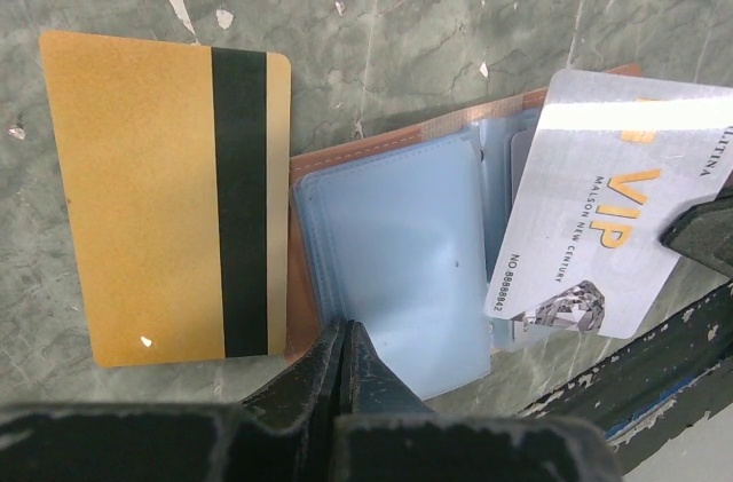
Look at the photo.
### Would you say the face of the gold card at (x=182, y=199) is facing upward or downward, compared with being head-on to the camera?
down

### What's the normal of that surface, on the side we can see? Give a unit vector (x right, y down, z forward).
x=0.29, y=0.31, z=-0.90

